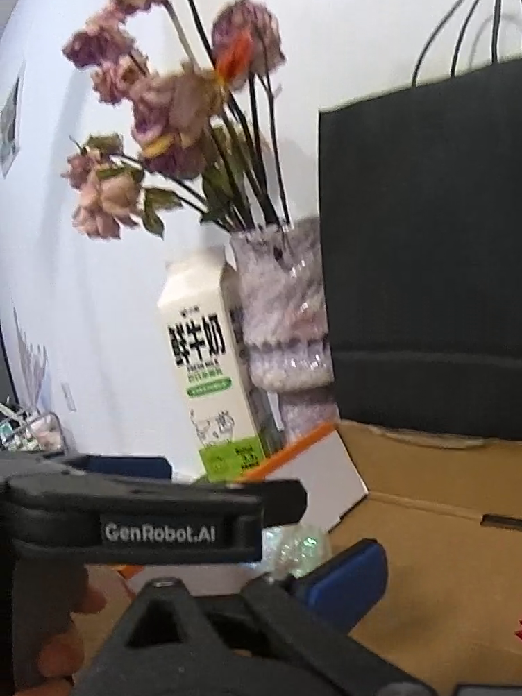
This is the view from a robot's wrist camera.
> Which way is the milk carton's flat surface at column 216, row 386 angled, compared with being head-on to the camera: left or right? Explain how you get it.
Normal (right, down, forward): [-0.25, 0.22, -0.94]
Result: left
